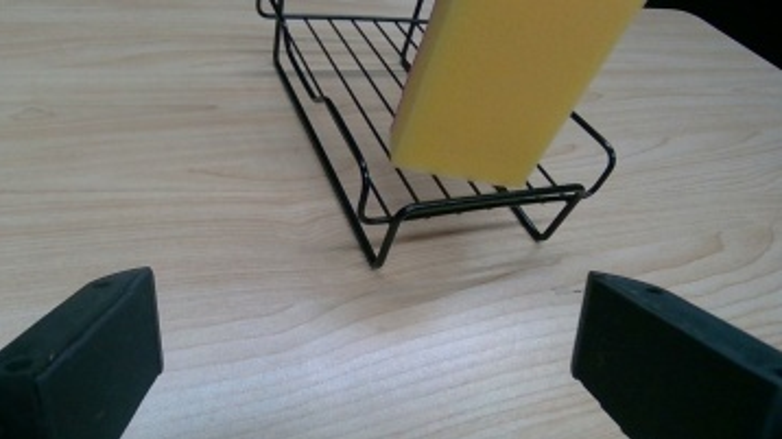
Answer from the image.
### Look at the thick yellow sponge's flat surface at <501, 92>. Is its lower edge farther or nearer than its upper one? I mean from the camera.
farther

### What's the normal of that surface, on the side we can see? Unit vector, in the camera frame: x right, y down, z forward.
x=0.06, y=0.70, z=-0.72

